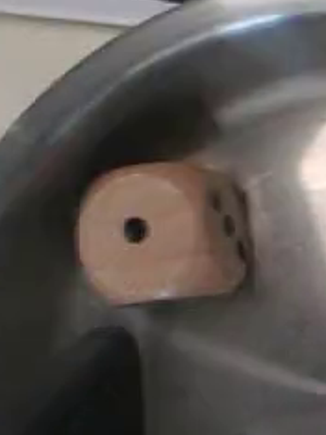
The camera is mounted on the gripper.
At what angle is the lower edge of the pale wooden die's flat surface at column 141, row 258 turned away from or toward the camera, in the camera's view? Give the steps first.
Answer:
Normal (right, down, forward): [-0.34, -0.06, -0.94]
Result: 1° toward.
